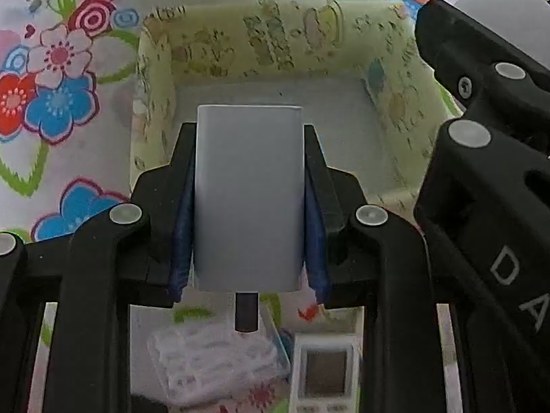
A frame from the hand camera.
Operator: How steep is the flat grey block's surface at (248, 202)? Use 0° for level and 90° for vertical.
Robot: 18 degrees
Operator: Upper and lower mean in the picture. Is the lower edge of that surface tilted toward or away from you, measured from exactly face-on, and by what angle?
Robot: Away by 3 degrees
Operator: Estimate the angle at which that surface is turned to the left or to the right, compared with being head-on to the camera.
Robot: Right by 1 degree
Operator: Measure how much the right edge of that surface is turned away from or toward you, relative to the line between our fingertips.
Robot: Toward by 1 degree
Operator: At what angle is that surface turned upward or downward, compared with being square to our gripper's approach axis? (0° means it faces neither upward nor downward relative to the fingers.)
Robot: Up by 37 degrees
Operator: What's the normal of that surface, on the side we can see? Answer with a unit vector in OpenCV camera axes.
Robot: x=0.07, y=0.06, z=-1.00
